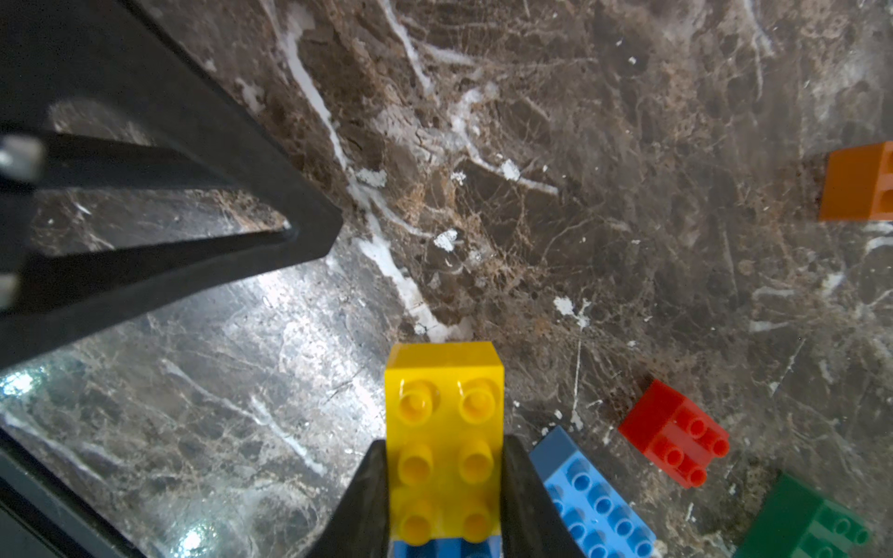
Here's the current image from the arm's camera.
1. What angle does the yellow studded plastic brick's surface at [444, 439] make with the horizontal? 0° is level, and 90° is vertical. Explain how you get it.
Normal (right, down, forward): [0.04, 0.09, -0.99]
Up: [0.12, 0.15, -0.98]
Result: 6°
